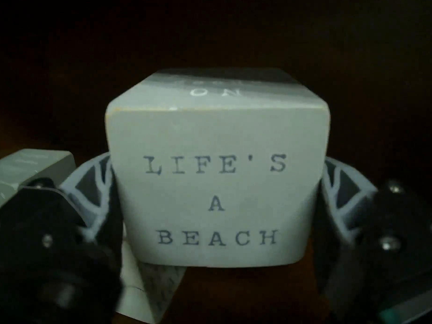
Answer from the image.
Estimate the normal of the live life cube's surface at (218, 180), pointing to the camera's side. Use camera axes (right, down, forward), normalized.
x=-0.04, y=0.48, z=-0.88
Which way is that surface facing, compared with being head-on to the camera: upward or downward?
down
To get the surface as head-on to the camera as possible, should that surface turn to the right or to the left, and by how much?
turn it 2 degrees right
